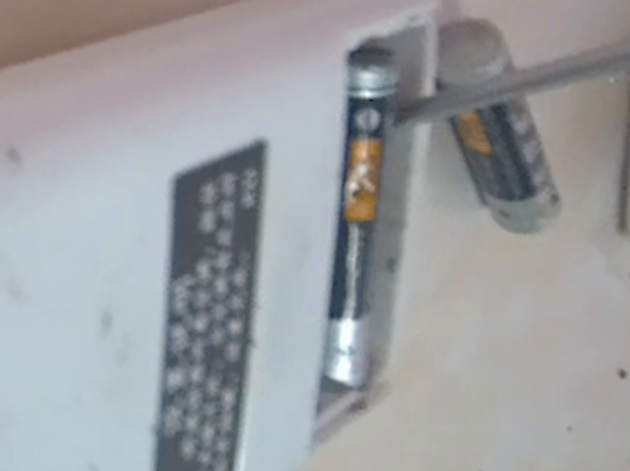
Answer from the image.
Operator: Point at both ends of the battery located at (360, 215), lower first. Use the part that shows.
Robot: (345, 392) and (374, 42)
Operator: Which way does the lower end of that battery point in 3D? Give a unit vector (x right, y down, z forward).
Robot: [-0.10, 0.92, 0.38]
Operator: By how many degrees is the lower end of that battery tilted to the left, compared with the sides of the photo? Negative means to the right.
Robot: 5
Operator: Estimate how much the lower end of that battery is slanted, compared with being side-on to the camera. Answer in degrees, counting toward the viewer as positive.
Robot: -22
